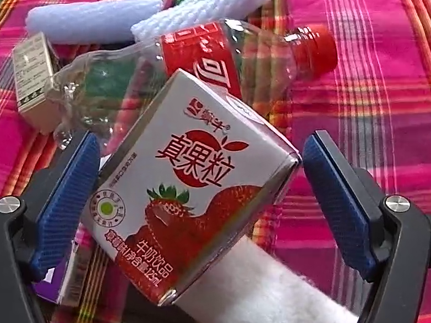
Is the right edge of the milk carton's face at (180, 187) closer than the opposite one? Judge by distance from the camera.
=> yes
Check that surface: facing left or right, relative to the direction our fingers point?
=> left
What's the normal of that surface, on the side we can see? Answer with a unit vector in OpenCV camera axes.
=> x=-0.26, y=0.05, z=-0.97
